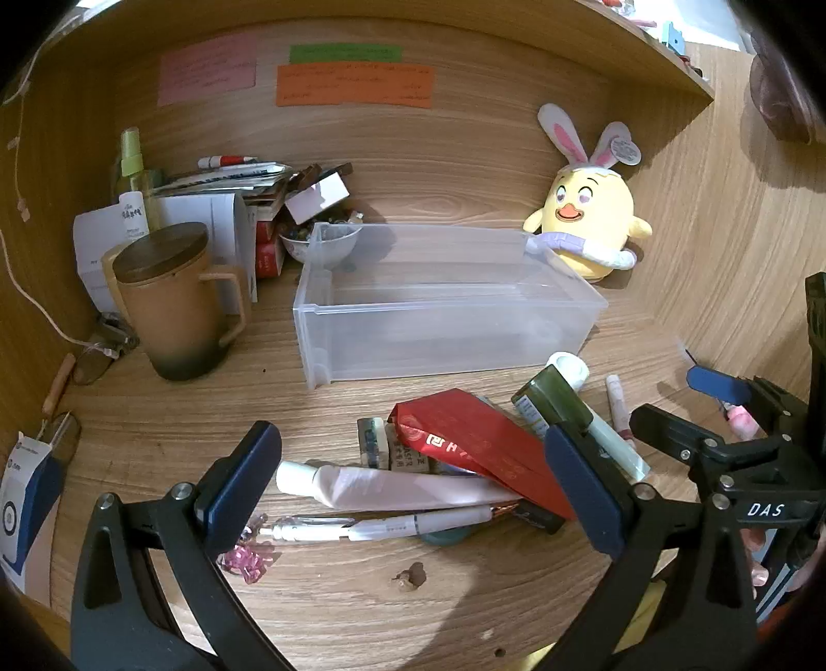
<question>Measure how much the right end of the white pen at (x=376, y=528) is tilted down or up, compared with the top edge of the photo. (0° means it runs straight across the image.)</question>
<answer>up by 4°</answer>
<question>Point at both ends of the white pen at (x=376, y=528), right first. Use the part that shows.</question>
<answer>(x=493, y=510) and (x=258, y=528)</answer>
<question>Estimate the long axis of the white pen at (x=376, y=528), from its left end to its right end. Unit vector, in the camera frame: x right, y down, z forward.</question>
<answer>[0.99, -0.17, -0.01]</answer>
